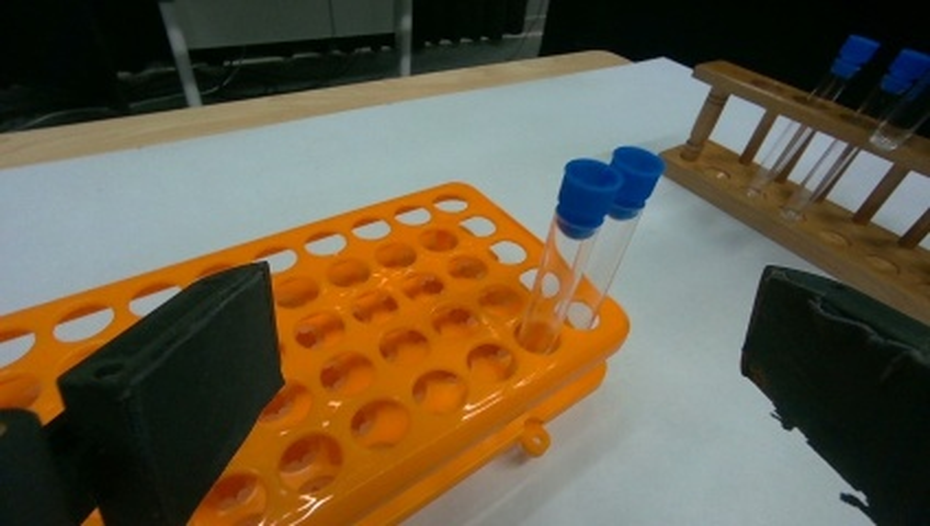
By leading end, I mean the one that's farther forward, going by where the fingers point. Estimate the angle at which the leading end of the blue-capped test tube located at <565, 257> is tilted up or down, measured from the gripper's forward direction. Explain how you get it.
Ends: lower <532, 351>; upper <598, 160>
Axis, upper to lower (right, down, forward): (-0.11, 0.72, 0.69)
Fingers: (0.00, -0.30, 0.95)
Result: Down by 63°.
